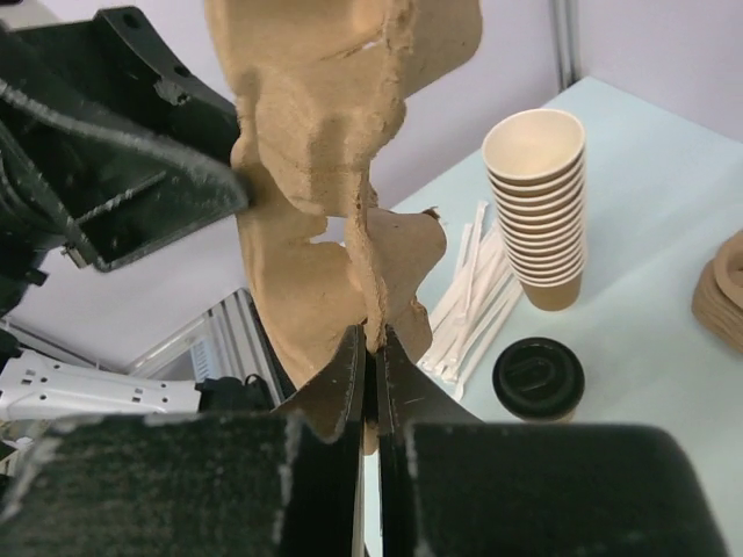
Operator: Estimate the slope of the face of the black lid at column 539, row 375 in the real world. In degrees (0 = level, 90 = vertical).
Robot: 3 degrees
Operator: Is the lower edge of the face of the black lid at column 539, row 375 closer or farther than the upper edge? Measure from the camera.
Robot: Closer
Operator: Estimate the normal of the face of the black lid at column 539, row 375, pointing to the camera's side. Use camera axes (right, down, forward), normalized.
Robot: x=-0.36, y=-0.58, z=-0.73
